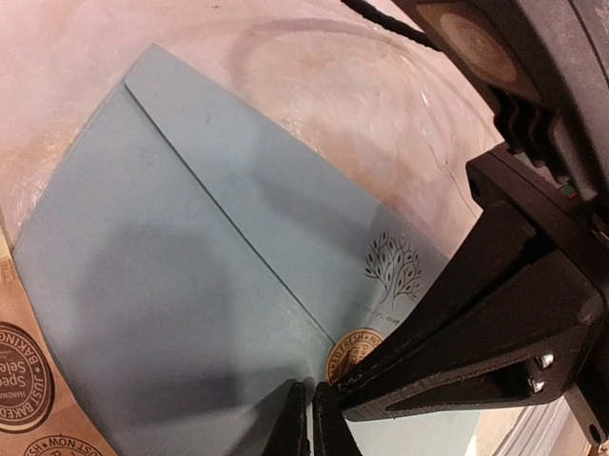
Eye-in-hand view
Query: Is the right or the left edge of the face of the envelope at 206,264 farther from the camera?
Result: The right edge
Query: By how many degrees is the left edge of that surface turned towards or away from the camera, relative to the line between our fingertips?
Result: Towards the camera by 33°
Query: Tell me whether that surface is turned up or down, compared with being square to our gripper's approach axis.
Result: Up
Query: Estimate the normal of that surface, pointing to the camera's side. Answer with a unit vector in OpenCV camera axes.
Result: [0.53, -0.11, -0.84]
